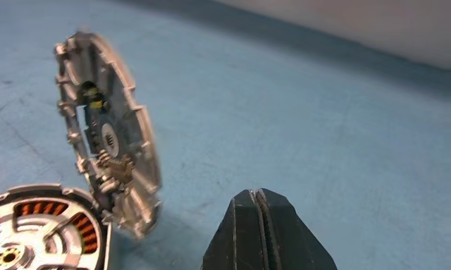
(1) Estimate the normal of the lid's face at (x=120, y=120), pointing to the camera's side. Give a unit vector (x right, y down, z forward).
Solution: [-0.68, 0.26, -0.69]
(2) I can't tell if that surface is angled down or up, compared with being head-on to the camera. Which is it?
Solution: Down
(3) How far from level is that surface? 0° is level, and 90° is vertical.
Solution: 80 deg
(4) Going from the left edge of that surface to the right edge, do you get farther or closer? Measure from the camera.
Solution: Closer
